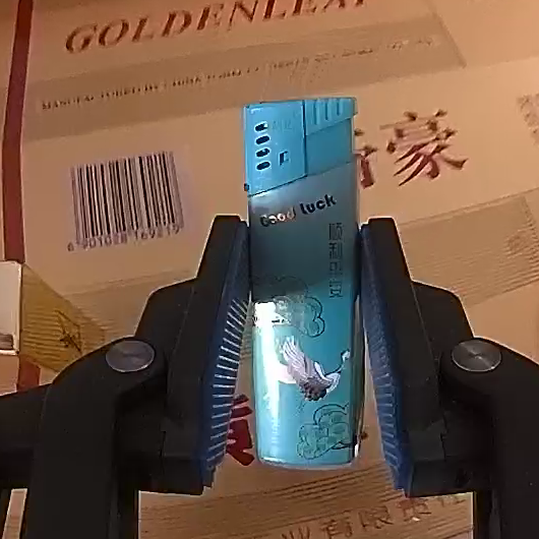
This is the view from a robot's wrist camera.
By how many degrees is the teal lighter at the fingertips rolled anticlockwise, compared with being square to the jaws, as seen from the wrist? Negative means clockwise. 3
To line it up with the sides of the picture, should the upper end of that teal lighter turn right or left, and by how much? Turn it 3 degrees right
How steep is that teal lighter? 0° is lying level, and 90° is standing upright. 22 degrees
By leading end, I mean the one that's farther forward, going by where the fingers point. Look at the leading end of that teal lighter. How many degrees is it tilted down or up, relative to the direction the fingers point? 58 degrees up
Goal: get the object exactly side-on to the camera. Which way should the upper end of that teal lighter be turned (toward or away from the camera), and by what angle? Turn it 2 degrees away from the camera
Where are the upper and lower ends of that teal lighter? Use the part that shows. column 295, row 98 and column 312, row 469
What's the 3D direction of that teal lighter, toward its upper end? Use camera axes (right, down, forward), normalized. [-0.04, -1.00, -0.01]
